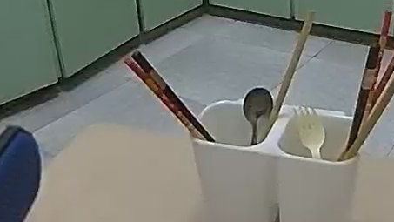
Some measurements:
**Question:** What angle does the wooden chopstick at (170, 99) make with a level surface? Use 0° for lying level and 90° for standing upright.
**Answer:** 60°

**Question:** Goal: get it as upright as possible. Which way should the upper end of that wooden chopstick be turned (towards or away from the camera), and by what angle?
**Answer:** turn it away from the camera by 6°

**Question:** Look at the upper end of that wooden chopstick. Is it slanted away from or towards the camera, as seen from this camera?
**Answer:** towards

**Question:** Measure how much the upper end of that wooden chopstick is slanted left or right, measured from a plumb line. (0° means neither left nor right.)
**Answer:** left by 29°

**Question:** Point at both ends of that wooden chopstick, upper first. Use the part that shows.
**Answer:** (130, 54) and (210, 143)

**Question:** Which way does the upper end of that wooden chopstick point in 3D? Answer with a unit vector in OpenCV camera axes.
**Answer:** (-0.55, -0.63, -0.55)

